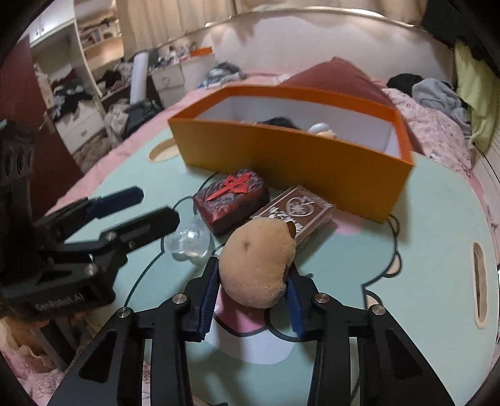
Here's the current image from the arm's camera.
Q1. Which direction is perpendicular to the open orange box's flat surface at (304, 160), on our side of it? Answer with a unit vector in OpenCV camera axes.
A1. (-0.48, 0.71, -0.51)

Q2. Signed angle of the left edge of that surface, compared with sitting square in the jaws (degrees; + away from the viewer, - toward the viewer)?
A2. 29

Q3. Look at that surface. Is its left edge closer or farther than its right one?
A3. farther

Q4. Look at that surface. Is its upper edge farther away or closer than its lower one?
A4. closer

